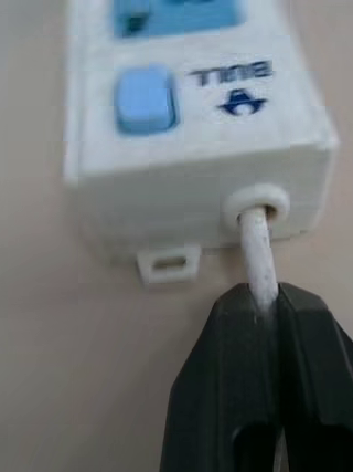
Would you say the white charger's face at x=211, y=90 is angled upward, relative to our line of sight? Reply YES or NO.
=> YES
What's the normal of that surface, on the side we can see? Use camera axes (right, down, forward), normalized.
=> x=-0.14, y=-0.54, z=-0.83
